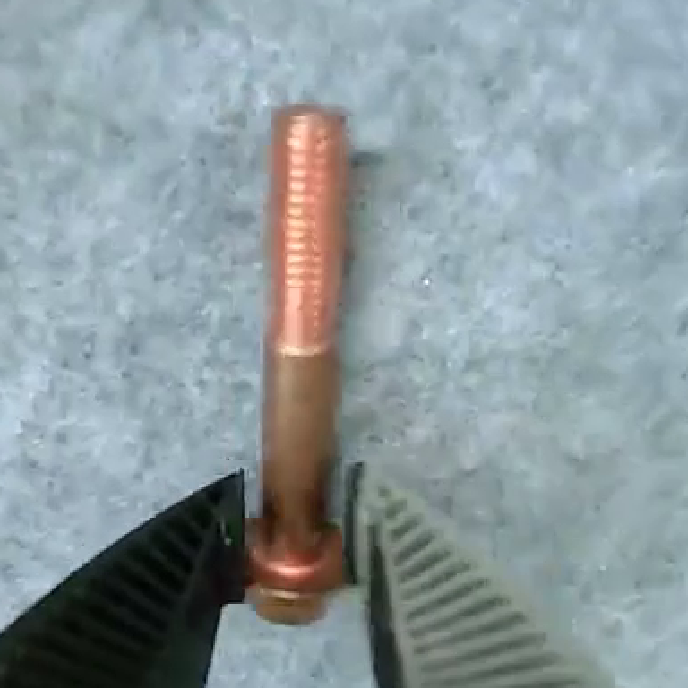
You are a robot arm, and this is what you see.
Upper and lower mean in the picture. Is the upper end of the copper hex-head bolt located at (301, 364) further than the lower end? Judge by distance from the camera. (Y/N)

N

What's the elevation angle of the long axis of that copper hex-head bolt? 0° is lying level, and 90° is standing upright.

3°

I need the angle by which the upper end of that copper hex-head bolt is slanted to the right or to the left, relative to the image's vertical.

2° to the right

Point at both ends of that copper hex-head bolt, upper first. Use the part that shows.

(311, 106) and (292, 623)

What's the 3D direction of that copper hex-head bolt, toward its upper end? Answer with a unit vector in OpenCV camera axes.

x=0.06, y=-0.89, z=-0.45

